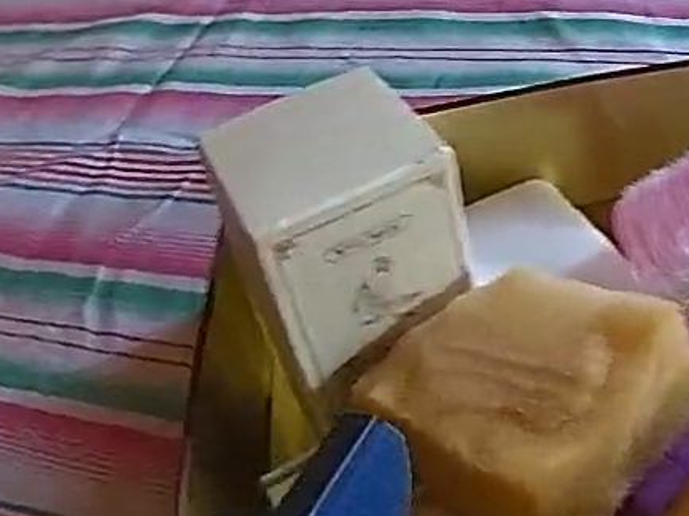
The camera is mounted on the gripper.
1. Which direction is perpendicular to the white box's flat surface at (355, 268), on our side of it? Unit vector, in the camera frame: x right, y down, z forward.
(0.35, 0.55, -0.76)
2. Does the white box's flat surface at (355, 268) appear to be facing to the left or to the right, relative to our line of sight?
Right
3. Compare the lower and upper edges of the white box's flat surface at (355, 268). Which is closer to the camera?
Upper
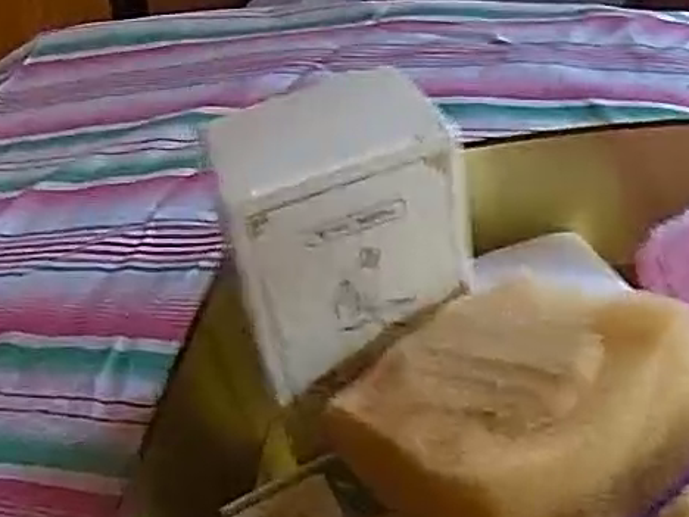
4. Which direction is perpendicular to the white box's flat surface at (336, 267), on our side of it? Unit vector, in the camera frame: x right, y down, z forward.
(0.18, 0.44, -0.88)
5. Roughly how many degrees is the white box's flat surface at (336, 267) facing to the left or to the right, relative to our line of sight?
11 degrees right
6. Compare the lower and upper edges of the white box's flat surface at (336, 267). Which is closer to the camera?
Upper
